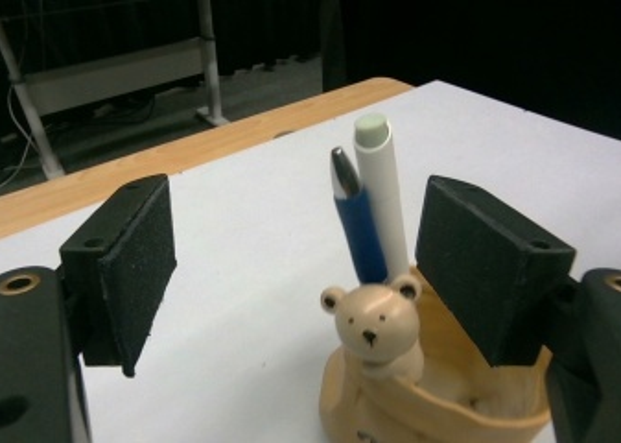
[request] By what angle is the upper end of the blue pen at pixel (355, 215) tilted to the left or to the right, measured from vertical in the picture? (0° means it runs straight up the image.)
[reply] 17° to the left
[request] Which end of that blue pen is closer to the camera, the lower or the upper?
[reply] The upper end
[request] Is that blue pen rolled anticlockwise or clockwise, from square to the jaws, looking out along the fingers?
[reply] Anticlockwise
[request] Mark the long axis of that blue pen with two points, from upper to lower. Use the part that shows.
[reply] (334, 148) and (376, 283)
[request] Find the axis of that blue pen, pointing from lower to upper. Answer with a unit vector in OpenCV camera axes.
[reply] x=-0.31, y=-0.81, z=-0.50
